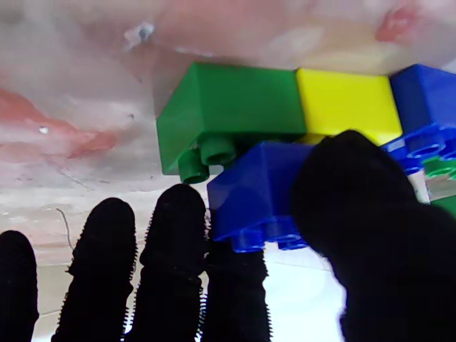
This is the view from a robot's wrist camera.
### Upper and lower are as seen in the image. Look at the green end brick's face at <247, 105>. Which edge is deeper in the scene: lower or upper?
Upper

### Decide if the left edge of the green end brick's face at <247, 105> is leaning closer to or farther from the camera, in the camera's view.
Closer

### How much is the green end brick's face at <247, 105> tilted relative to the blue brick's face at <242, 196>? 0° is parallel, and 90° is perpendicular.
87°

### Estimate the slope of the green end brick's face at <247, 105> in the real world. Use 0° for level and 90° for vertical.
85°

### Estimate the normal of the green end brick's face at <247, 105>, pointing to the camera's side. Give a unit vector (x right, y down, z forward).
[0.47, -0.29, -0.83]

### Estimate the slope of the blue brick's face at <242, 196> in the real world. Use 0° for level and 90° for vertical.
86°

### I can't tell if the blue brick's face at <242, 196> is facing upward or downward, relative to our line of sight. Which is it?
Up

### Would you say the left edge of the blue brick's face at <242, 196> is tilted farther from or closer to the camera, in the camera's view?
Farther

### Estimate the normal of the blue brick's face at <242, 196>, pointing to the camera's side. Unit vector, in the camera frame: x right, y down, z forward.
[-0.85, -0.11, -0.51]

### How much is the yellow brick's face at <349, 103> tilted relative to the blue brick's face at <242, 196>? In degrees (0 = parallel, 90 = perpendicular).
85°

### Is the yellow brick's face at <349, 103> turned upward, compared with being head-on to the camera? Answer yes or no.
Yes

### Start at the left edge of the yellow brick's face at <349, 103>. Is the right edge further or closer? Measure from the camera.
Further

